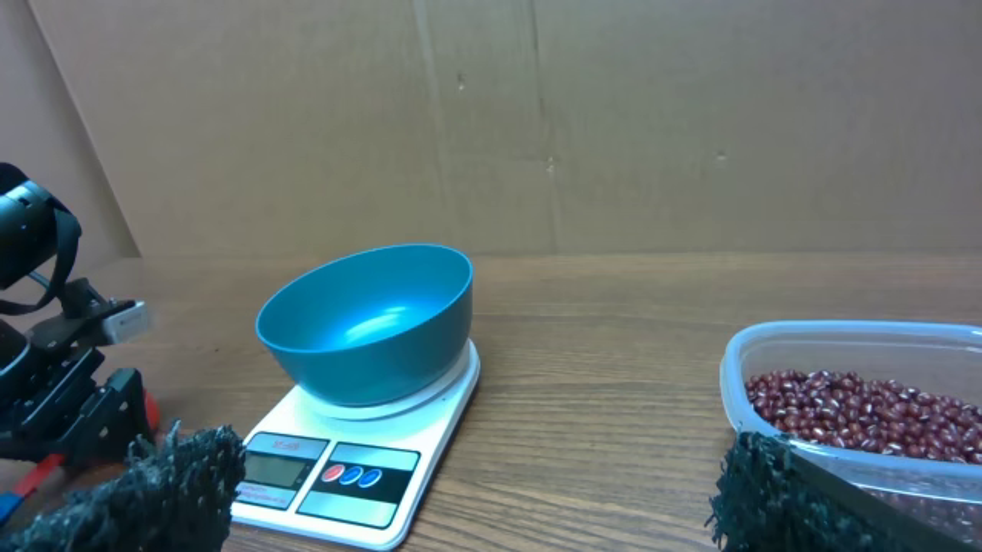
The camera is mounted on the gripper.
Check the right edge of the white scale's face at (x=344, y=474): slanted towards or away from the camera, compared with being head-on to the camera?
towards

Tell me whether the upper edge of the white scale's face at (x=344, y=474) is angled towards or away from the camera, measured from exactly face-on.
away

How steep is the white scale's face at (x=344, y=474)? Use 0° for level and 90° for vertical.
7°

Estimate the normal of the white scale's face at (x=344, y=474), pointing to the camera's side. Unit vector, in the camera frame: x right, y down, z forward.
x=-0.18, y=-0.84, z=-0.52

